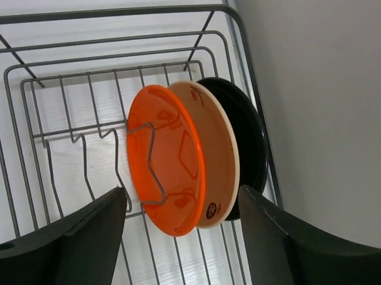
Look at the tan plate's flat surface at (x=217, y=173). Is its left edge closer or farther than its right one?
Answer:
Farther.
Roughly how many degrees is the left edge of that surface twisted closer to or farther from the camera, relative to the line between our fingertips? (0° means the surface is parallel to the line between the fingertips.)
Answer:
Farther by 59 deg.
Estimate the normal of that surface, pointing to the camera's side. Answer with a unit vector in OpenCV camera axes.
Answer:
x=-0.86, y=0.02, z=-0.50
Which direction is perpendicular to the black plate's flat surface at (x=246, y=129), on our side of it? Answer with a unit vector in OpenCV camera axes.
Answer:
x=-0.73, y=0.08, z=-0.68
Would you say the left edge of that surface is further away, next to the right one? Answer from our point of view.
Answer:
Yes.
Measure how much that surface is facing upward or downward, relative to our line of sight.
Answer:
Down by 3 deg.
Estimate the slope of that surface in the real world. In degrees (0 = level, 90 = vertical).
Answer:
63 deg.
